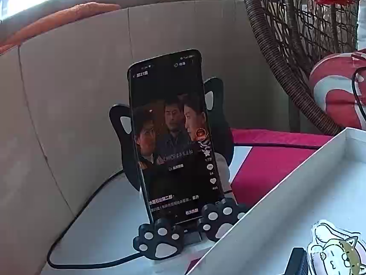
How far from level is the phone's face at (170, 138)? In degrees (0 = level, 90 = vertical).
55°
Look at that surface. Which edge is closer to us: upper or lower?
Lower
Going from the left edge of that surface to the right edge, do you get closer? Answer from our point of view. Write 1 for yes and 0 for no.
1
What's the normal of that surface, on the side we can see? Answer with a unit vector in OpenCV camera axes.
[-0.11, -0.18, -0.98]
